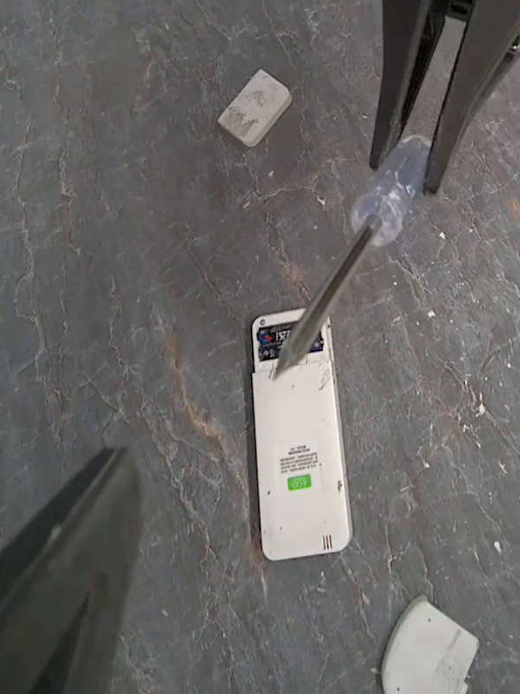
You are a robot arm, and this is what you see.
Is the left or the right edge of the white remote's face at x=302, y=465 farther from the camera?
Left

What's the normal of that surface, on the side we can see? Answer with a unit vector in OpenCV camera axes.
(-0.29, -0.11, -0.95)

